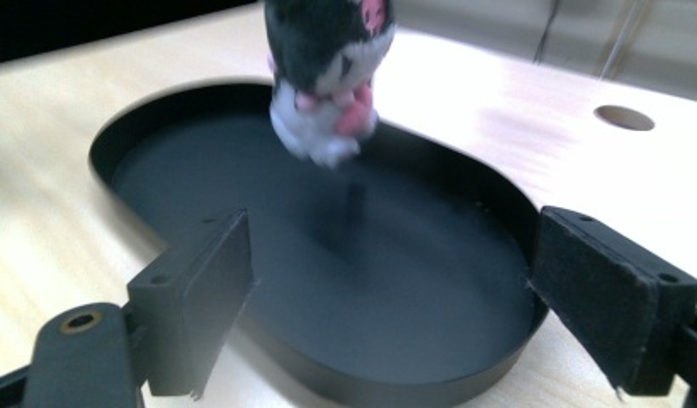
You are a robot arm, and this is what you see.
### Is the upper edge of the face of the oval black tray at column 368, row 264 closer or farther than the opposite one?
farther

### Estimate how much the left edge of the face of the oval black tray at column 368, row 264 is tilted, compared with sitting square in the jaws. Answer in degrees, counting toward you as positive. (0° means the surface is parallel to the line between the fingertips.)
-1

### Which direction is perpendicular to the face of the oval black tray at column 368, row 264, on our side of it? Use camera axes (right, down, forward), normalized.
(-0.03, -0.78, -0.63)

